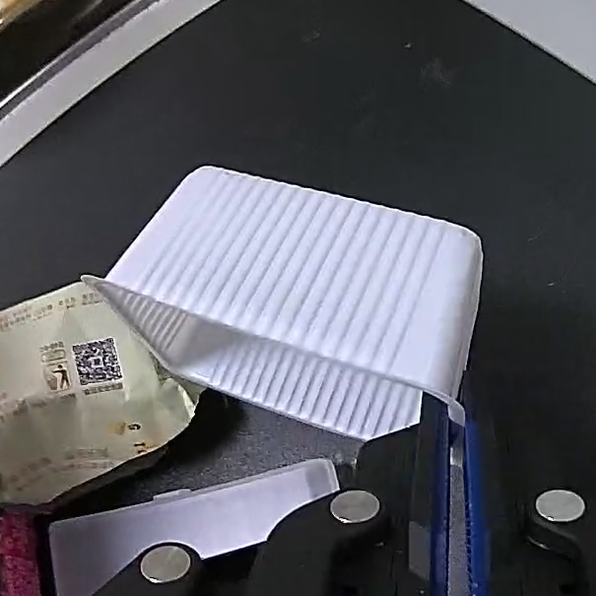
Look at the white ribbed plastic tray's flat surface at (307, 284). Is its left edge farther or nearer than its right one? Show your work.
Normal (right, down, forward): (-0.18, -0.56, -0.81)
Result: farther

